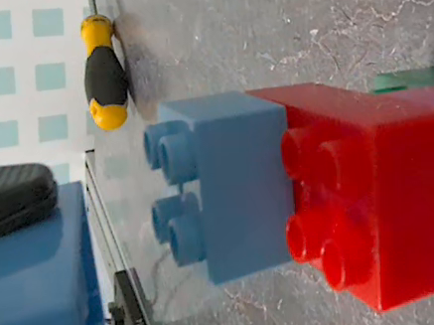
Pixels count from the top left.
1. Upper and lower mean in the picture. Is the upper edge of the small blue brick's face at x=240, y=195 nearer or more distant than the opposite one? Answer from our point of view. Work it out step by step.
Normal (right, down, forward): (0.20, 0.14, -0.97)
Result: nearer
